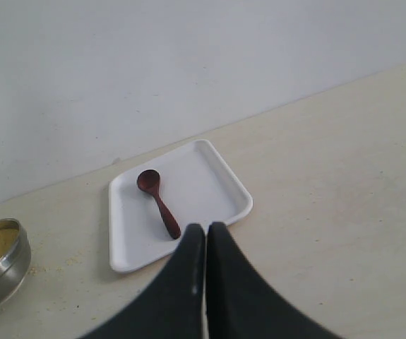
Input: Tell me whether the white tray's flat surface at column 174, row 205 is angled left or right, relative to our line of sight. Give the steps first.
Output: Normal (right, down, forward): x=-0.33, y=-0.81, z=-0.49
Result: Left
